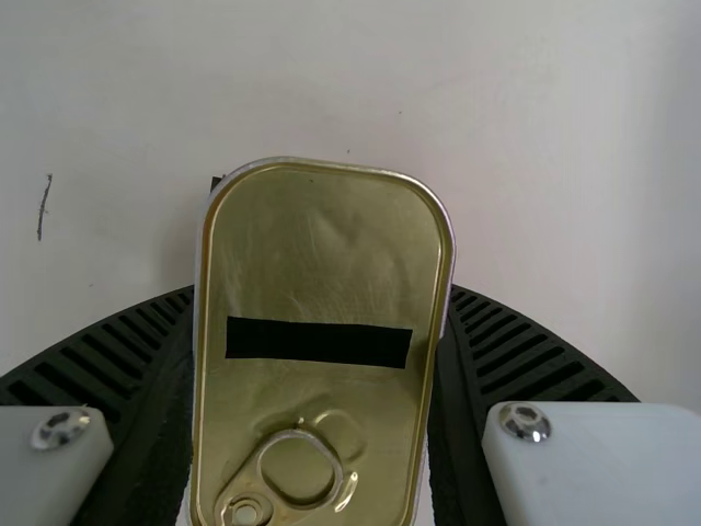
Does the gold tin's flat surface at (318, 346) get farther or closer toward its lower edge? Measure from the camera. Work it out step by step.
Normal (right, down, forward): x=0.10, y=0.11, z=-0.99
Result: farther
